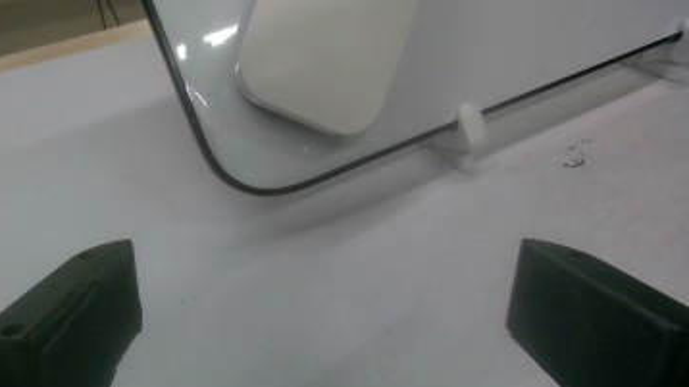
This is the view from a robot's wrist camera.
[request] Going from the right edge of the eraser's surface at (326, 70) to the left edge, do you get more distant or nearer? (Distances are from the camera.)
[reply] Nearer
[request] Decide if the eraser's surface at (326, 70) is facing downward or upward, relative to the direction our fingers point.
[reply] Upward
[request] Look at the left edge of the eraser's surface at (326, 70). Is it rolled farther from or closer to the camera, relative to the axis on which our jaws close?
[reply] Closer to the camera
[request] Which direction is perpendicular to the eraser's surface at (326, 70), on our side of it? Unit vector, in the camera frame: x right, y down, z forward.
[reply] x=0.35, y=0.02, z=-0.94
